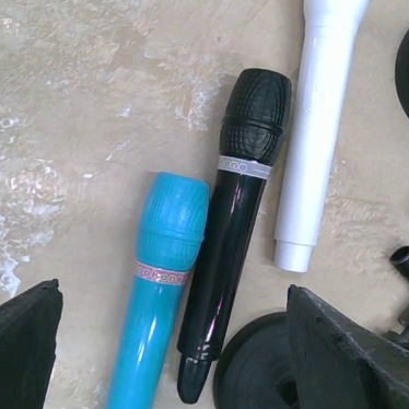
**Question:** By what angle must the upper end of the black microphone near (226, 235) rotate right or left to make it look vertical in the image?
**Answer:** Turn it 14 deg left.

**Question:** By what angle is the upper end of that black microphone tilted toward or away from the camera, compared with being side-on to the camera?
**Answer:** 7 deg toward the camera.

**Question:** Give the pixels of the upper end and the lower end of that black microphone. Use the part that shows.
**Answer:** (268, 70) and (184, 402)

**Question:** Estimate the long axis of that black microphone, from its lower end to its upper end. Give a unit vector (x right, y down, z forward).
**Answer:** (0.24, -0.97, -0.05)

